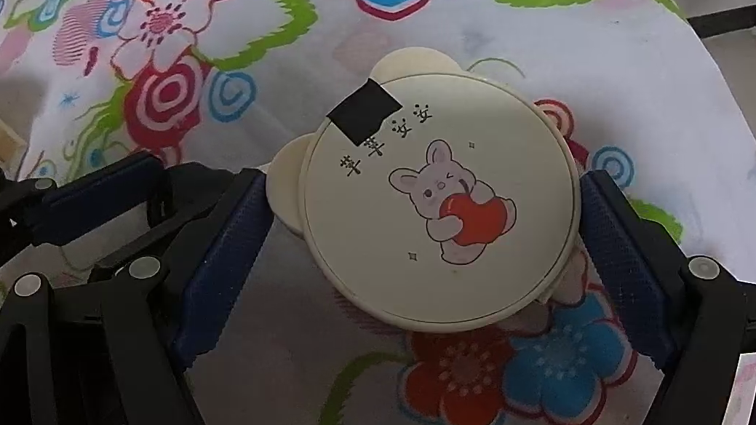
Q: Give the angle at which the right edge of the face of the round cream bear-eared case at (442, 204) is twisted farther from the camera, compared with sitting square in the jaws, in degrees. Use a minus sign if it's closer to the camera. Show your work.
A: Normal (right, down, forward): x=-0.08, y=-0.30, z=-0.95
Line between the fingertips: x=1.00, y=0.02, z=-0.10
Result: 0
